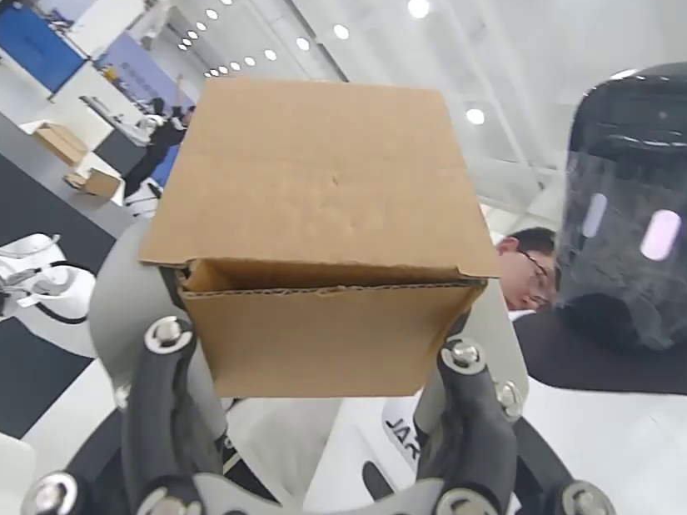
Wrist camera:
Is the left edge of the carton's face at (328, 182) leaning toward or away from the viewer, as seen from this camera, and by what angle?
Toward by 6 degrees.
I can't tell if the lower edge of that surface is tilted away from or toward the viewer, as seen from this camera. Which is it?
Toward.
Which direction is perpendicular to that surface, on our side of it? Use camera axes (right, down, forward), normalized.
(0.11, -0.56, -0.82)
